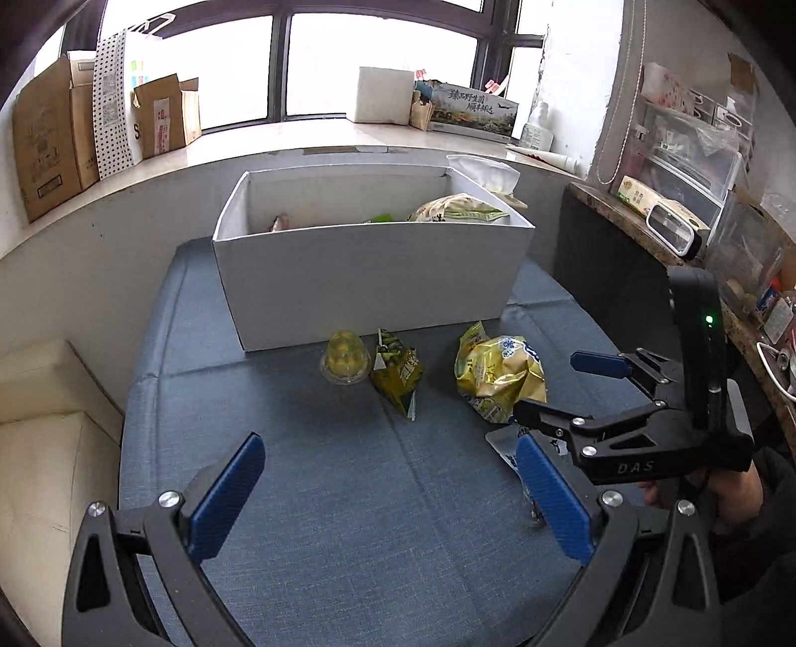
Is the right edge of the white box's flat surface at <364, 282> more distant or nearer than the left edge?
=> More distant
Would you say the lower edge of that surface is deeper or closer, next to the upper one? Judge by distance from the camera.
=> Deeper
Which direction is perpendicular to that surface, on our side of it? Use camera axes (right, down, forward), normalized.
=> [0.29, 0.67, -0.68]
